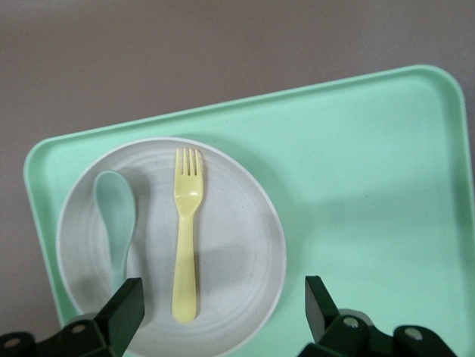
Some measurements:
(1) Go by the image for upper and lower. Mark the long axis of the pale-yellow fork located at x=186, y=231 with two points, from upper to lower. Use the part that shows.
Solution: x=191, y=148 and x=181, y=323
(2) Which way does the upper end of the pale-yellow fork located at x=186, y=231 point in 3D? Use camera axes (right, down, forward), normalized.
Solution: [0.08, -0.99, -0.13]
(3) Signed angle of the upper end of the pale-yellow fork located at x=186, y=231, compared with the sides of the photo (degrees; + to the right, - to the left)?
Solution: 3
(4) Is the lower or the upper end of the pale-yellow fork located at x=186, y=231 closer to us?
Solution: Upper
